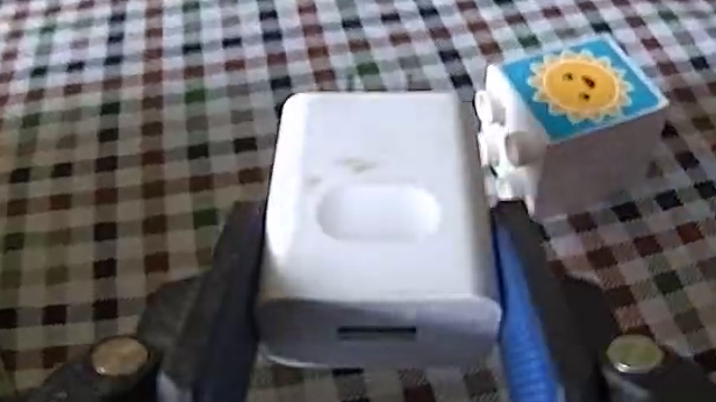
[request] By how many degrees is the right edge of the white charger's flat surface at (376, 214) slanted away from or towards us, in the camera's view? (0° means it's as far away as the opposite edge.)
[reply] towards us by 3 degrees
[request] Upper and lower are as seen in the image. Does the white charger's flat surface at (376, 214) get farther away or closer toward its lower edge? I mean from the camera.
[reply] closer
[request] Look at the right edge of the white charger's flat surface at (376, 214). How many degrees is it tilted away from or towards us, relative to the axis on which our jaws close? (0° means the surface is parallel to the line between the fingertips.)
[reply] towards us by 3 degrees
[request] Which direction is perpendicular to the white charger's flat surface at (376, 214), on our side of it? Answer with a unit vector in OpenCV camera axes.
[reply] (-0.06, -0.61, -0.79)
